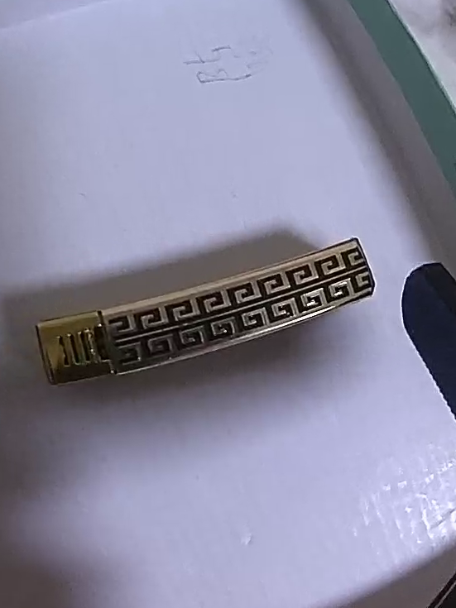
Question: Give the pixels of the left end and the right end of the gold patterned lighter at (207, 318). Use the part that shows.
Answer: (42, 358) and (368, 263)

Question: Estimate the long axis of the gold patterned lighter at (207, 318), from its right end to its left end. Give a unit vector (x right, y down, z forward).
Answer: [-0.95, 0.29, -0.15]

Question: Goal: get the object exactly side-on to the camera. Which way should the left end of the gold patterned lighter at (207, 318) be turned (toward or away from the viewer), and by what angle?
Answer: turn it away from the viewer by 7°

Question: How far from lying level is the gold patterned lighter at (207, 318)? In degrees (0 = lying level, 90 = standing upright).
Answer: 0°

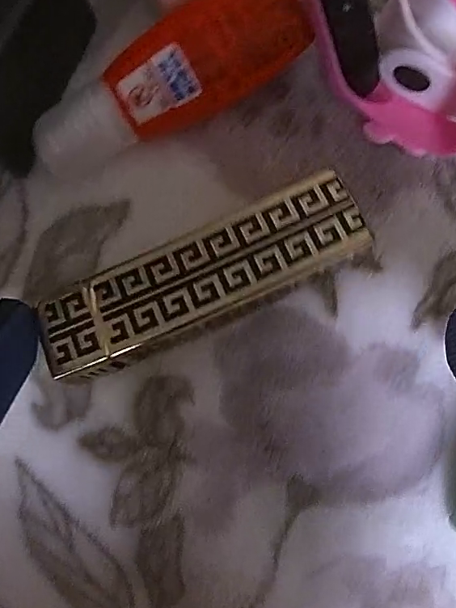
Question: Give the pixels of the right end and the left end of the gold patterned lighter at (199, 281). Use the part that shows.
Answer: (356, 205) and (40, 350)

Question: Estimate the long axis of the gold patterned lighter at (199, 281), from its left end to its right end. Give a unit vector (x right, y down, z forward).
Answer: [0.90, -0.43, -0.06]

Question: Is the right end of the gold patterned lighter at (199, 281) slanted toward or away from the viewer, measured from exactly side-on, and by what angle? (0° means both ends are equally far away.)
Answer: toward by 6°

